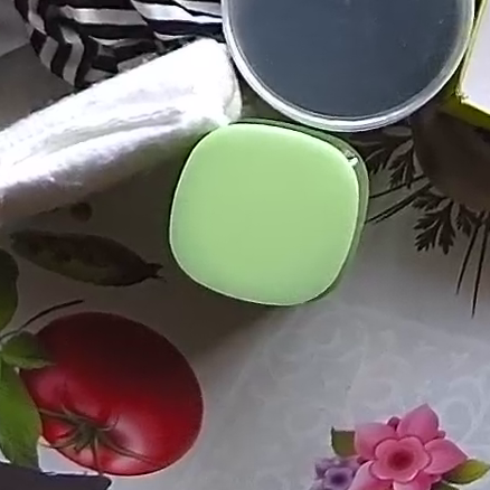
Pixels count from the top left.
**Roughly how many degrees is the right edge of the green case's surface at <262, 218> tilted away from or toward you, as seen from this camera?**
Toward by 5 degrees.

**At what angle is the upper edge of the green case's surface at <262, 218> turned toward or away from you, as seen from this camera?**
Toward by 2 degrees.

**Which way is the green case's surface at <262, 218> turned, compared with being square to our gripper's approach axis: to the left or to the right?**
Left.

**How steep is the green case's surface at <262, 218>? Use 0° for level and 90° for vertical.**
1 degree.

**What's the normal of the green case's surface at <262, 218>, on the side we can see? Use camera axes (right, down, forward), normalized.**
(-0.12, 0.08, -0.99)

